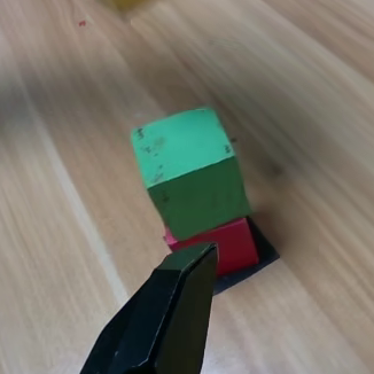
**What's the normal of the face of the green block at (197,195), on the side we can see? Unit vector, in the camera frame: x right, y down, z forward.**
[0.19, 0.62, -0.76]

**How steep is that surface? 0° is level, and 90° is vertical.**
86°

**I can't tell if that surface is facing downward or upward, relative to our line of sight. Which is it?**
Downward

